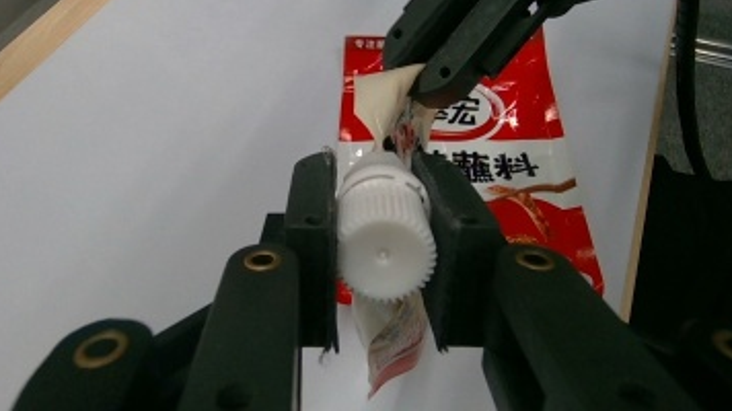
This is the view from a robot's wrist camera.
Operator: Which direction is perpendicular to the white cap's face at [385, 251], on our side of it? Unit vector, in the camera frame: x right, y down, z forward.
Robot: (0.00, 0.34, -0.94)
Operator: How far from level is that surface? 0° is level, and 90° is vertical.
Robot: 47 degrees
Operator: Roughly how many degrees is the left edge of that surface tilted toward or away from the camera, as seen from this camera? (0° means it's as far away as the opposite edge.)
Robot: 3 degrees toward
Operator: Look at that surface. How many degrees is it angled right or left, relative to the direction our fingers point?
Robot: 4 degrees left
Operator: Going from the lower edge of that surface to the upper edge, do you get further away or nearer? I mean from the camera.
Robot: nearer
